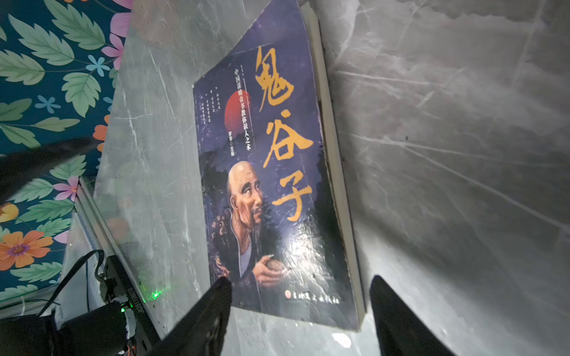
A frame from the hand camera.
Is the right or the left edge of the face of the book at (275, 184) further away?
left
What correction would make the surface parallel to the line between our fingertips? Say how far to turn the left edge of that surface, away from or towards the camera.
turn it towards the camera by 33 degrees
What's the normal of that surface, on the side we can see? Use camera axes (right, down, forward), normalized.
(-0.59, 0.02, -0.81)
